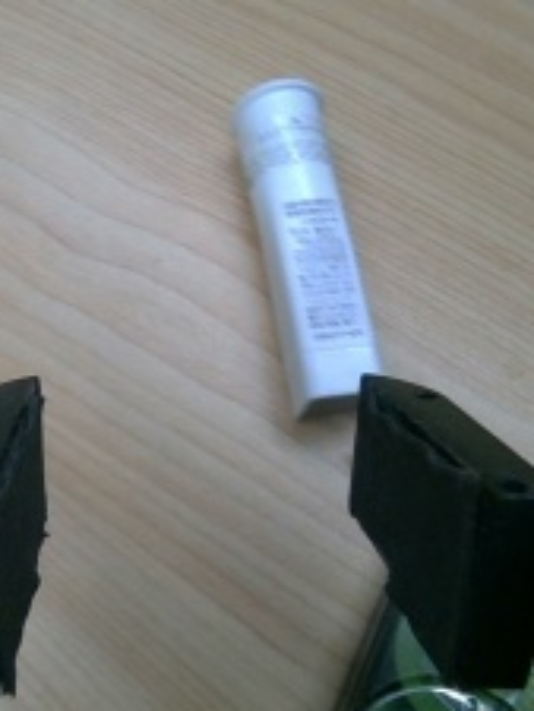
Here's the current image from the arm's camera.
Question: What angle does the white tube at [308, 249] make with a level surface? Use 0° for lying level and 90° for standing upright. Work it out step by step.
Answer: Ends: upper [274, 81]; lower [339, 408]
Axis, lower to upper (right, down, forward): [-0.16, -0.94, 0.30]
Up: [0.15, -0.38, -0.91]
Result: 3 degrees

